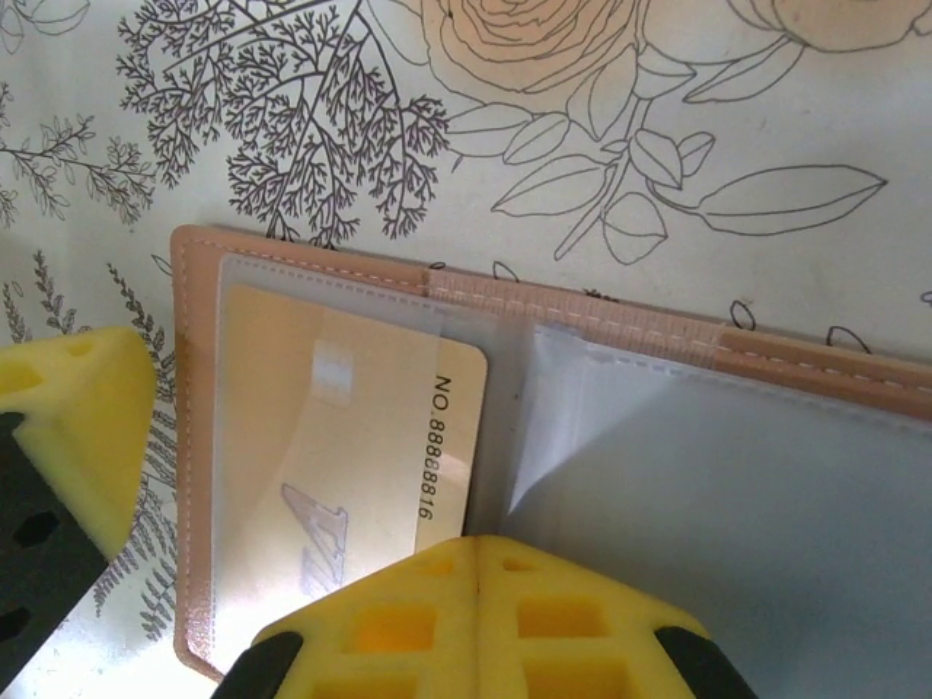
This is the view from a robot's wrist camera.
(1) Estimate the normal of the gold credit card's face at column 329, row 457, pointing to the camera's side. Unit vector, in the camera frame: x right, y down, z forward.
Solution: [-0.46, 0.16, -0.87]
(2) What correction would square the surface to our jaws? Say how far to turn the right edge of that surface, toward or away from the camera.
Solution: turn it 27° away from the camera
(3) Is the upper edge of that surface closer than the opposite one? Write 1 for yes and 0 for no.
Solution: 1
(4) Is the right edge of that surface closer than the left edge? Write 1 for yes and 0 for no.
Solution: 1
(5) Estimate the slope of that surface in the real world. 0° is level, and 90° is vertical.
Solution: 2°
